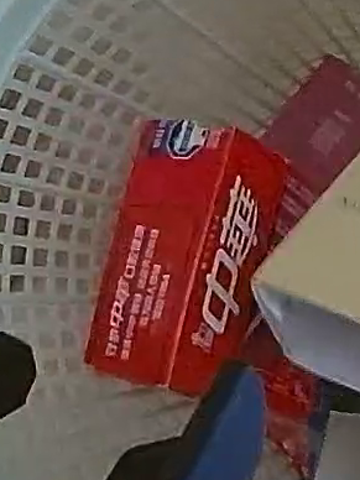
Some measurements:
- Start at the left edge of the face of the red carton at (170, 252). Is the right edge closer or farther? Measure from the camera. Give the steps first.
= Normal (right, down, forward): x=-0.52, y=-0.16, z=-0.84
Result: closer
